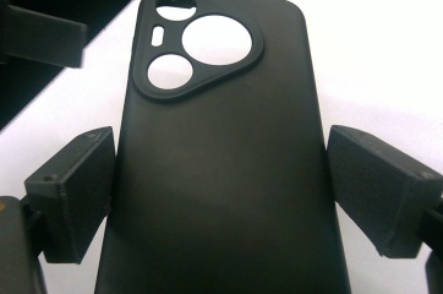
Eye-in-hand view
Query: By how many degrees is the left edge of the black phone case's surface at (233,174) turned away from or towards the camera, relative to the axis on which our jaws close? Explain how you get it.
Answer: Normal (right, down, forward): (0.10, -0.37, -0.92)
Line between the fingertips: (1.00, 0.01, 0.08)
Result: towards by 1 degree
